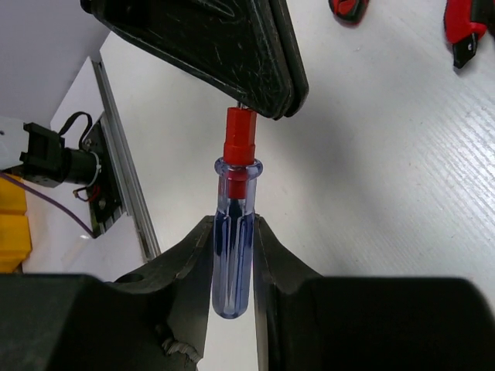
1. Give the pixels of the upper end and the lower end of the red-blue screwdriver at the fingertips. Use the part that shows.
(242,107) and (228,318)
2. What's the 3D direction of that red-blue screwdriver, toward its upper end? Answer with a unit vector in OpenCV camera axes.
(0.07, -0.94, -0.34)
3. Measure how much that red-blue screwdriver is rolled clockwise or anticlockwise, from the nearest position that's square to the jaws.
clockwise by 4 degrees
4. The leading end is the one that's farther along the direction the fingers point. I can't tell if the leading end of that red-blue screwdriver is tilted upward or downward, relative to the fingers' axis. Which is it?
up
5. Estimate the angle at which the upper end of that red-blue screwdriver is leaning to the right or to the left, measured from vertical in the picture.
right by 4 degrees
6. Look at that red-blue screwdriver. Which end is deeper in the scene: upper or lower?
lower
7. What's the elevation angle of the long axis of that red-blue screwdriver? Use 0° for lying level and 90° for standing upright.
21 degrees
